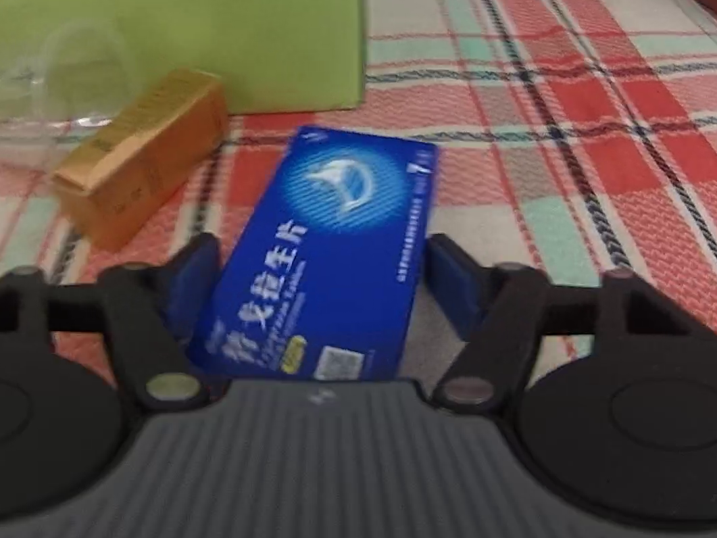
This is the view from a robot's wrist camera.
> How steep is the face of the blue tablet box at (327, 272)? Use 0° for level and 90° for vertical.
2°
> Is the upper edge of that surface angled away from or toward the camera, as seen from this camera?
away
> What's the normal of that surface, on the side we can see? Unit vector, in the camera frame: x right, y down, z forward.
(0.02, -0.55, -0.83)
